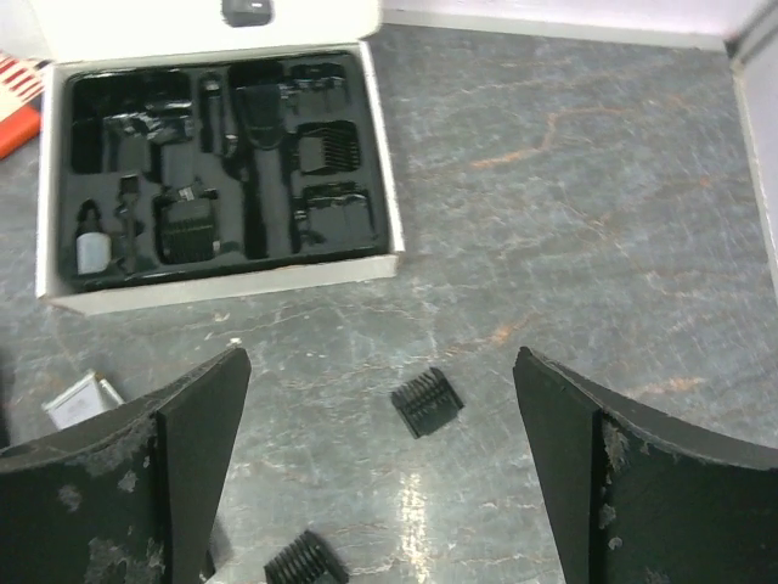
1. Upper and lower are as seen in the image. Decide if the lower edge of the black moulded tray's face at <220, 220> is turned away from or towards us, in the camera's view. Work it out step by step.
Normal (right, down, forward): [0.10, -0.32, -0.94]
Result: towards
